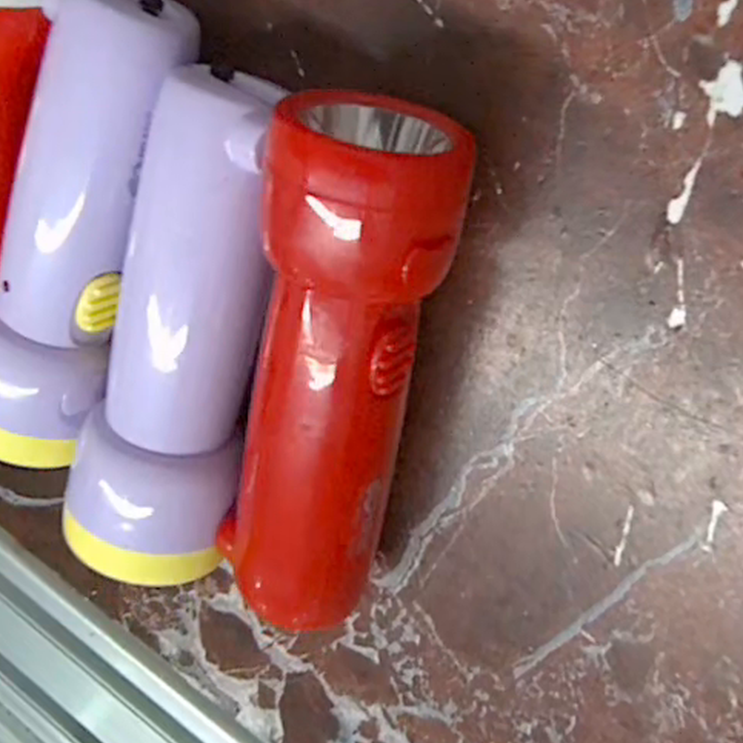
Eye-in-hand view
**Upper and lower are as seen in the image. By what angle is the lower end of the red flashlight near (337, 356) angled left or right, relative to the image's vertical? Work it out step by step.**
Ends: lower (295, 631); upper (378, 94)
Result: Left by 9 deg

